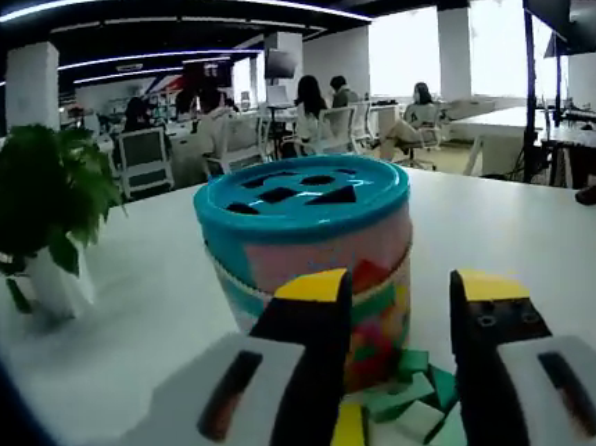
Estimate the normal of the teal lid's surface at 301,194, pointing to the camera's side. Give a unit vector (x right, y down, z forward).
x=-0.14, y=-0.91, z=-0.39
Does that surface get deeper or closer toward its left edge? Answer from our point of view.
deeper
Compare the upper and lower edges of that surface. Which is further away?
the upper edge
